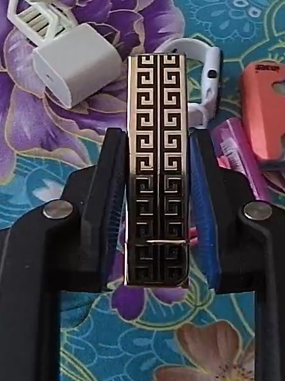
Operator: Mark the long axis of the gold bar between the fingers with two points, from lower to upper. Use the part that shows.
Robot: (156, 287) and (158, 54)
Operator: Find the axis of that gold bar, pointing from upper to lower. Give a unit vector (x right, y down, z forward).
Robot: (-0.02, 1.00, -0.01)
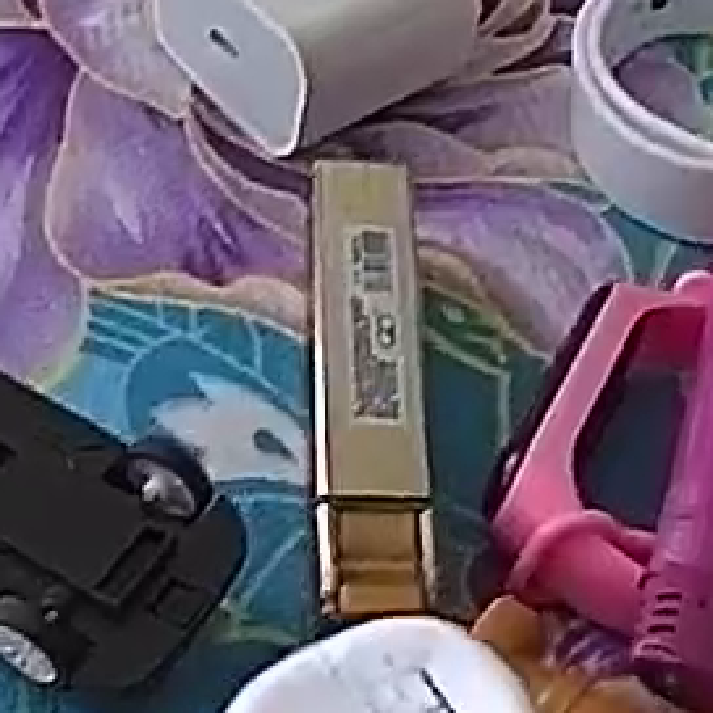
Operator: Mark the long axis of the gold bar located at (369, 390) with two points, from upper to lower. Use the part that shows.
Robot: (355, 159) and (383, 620)
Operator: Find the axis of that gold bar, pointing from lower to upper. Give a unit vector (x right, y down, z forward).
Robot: (-0.04, -0.80, 0.60)
